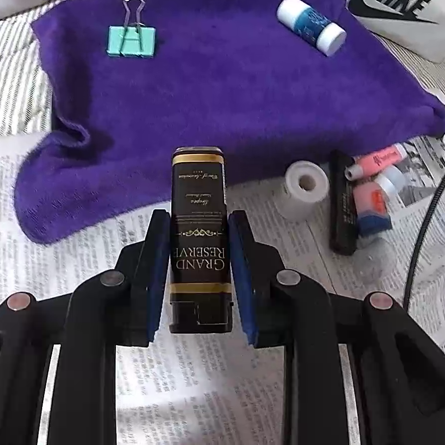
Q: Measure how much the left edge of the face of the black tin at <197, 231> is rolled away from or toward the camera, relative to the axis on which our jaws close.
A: Away by 3 deg.
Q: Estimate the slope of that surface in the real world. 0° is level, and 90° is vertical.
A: 11 deg.
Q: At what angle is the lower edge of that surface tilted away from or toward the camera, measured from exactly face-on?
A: Toward by 13 deg.
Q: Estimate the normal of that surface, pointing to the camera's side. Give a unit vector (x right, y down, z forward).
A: (0.04, -0.26, -0.97)
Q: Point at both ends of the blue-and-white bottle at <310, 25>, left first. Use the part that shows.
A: <280, 2> and <339, 49>
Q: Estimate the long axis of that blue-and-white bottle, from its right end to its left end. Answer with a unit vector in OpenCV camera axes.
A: (-0.60, -0.79, 0.14)
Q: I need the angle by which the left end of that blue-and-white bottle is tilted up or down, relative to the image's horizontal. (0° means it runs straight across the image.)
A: Up by 39 deg.
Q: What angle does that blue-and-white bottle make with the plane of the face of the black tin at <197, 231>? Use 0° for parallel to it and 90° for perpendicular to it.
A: 3 deg.
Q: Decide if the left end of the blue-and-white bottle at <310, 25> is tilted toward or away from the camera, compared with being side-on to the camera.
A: Away.
